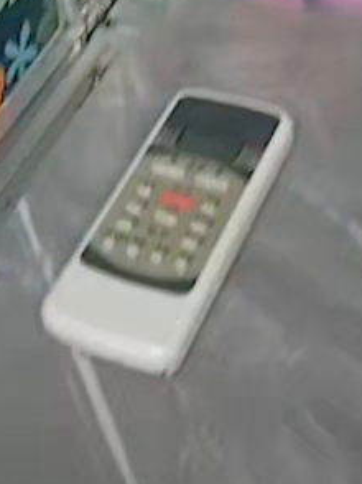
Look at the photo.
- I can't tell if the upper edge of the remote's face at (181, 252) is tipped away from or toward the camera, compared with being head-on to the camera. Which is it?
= Away from the camera
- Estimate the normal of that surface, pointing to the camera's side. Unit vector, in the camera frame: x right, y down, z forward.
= [-0.04, -0.69, -0.72]
